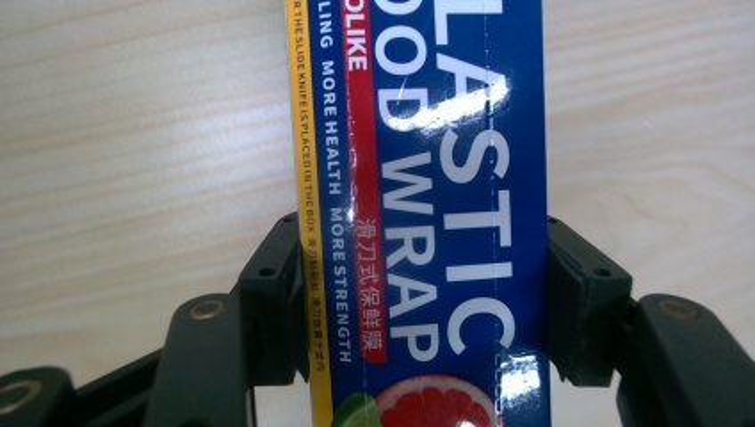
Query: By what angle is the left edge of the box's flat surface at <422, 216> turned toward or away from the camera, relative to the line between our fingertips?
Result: toward by 3 deg
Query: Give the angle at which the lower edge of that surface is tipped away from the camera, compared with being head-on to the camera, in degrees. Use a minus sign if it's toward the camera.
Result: 3
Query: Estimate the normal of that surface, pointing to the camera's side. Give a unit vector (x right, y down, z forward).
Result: [0.05, 0.05, -1.00]
